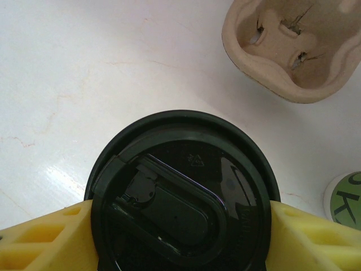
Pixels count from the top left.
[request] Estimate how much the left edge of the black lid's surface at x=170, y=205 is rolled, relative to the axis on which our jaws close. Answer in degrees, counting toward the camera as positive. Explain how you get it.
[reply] Normal (right, down, forward): x=0.00, y=-0.10, z=-1.00
Line between the fingertips: x=1.00, y=0.01, z=0.00
Result: 0
